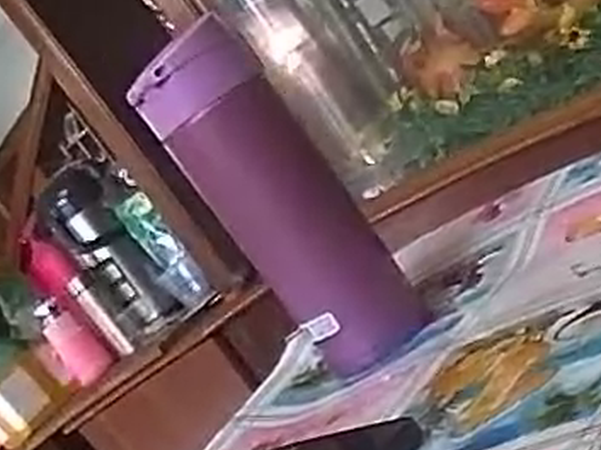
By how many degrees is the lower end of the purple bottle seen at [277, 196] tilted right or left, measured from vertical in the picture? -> 37° right
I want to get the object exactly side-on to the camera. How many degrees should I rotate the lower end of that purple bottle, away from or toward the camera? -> turn it 1° toward the camera
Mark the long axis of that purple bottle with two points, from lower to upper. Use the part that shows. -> [391, 353] and [162, 46]
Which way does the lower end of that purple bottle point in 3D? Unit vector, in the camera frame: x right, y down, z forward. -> [0.58, 0.81, 0.05]
